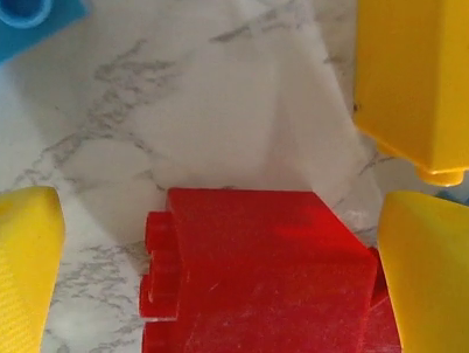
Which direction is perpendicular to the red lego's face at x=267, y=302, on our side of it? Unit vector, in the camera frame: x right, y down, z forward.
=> [0.22, 0.39, -0.89]
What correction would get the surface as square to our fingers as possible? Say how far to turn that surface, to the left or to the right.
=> turn it 12 degrees left
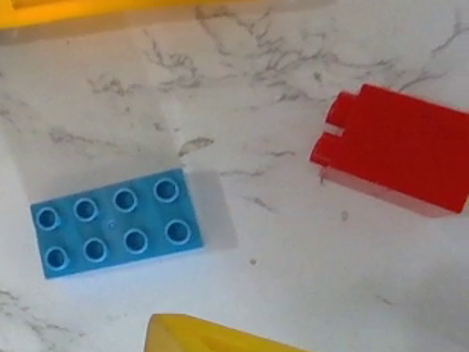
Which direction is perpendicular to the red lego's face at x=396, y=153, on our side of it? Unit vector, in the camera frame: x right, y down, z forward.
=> [-0.02, -0.07, -1.00]
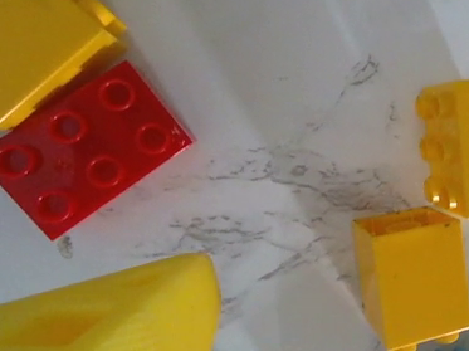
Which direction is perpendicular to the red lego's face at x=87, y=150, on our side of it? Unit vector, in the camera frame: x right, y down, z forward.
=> [0.04, 0.13, -0.99]
